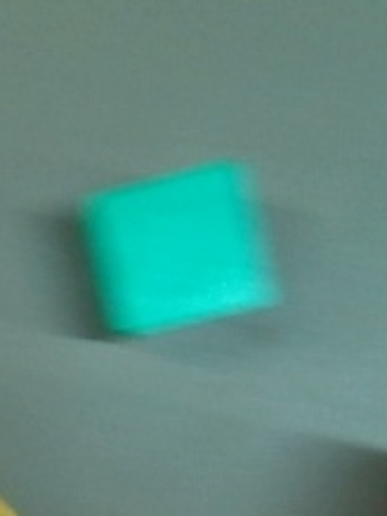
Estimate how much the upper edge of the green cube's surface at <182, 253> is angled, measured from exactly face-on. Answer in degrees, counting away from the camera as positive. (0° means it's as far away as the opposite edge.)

6

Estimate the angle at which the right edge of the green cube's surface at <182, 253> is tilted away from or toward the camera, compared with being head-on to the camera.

Away by 8 degrees

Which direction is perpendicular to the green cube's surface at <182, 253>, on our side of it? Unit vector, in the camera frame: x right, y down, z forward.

[0.15, -0.09, -0.98]

